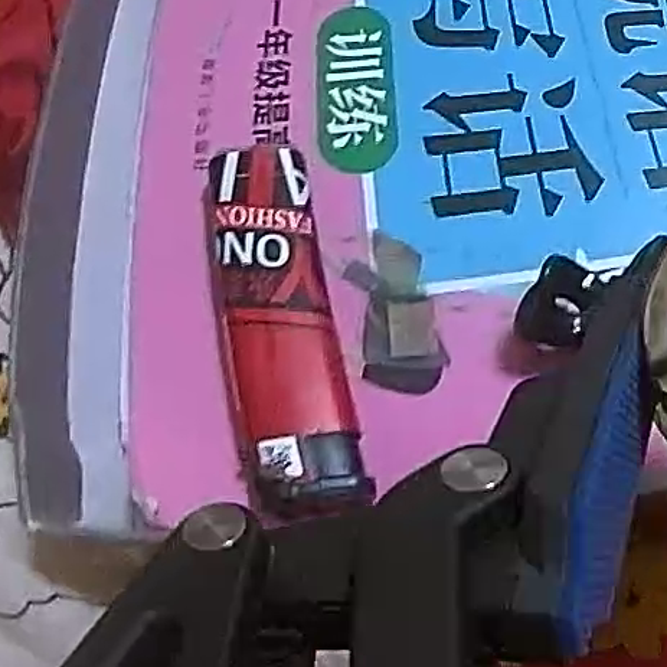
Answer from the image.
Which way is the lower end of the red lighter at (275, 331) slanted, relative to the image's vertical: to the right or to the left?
Right.
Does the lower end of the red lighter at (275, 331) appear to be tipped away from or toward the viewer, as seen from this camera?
Toward.
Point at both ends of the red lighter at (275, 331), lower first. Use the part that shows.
(319, 512) and (247, 146)
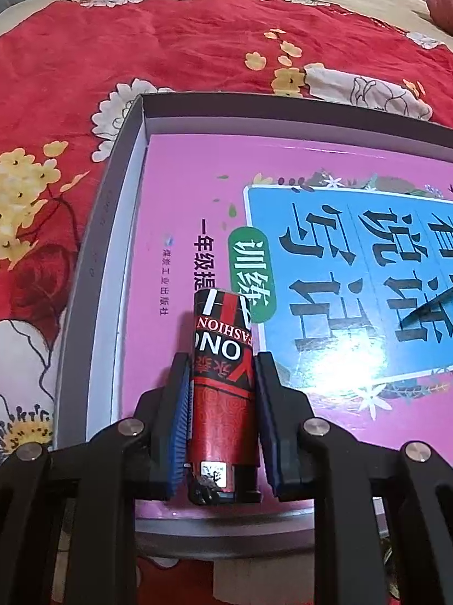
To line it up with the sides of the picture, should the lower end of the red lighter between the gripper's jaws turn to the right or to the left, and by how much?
0 degrees.
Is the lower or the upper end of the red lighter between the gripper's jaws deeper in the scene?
Upper.
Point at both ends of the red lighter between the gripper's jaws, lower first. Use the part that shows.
(223, 505) and (222, 288)
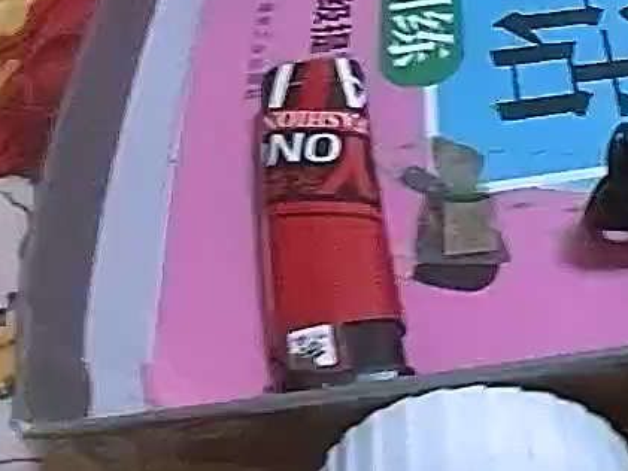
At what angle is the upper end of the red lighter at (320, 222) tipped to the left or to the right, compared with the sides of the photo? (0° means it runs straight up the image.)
5 degrees left.
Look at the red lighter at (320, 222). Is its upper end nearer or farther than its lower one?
Farther.
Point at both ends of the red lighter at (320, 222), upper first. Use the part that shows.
(311, 58) and (341, 385)
